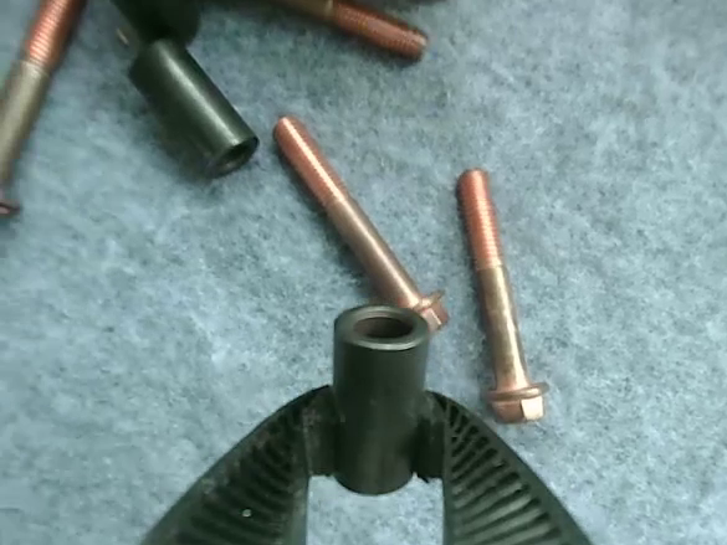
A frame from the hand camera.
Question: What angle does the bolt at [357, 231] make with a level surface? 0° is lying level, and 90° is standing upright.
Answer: 5 degrees.

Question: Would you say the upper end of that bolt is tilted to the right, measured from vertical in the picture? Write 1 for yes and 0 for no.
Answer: 0

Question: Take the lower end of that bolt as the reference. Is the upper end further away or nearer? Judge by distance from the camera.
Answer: Further away.

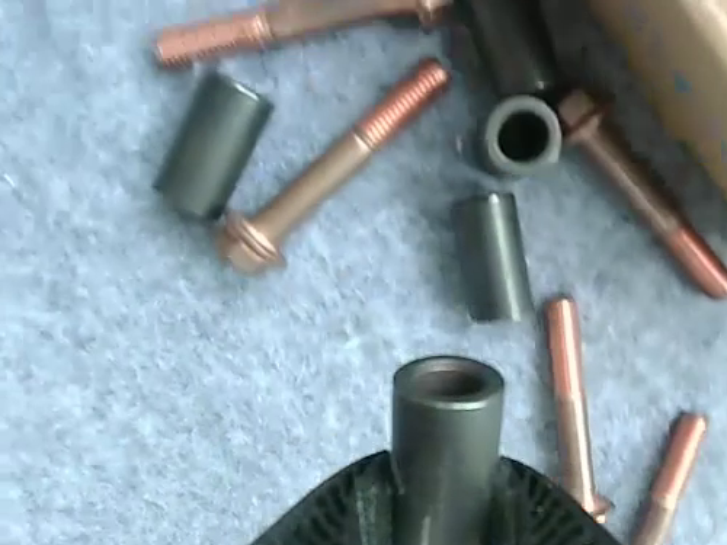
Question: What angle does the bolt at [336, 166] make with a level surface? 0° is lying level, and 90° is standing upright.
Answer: 4 degrees.

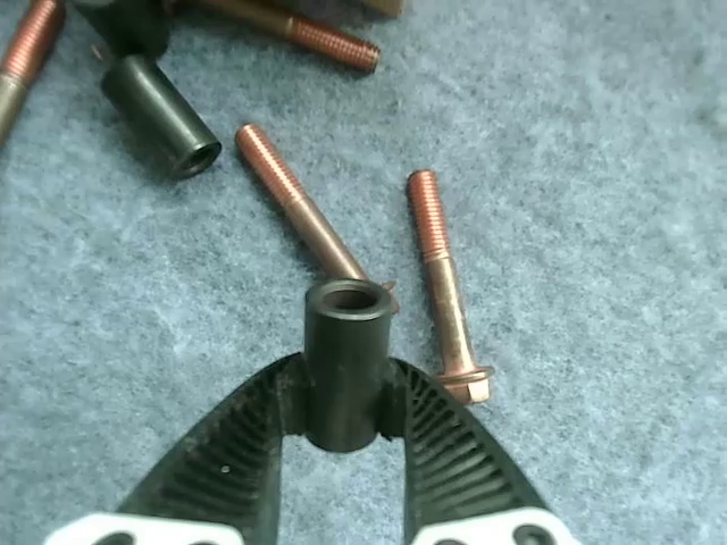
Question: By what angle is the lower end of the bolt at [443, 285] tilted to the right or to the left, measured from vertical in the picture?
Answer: 11 degrees right.

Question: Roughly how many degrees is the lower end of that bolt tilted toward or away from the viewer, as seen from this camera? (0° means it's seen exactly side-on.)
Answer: 5 degrees toward.

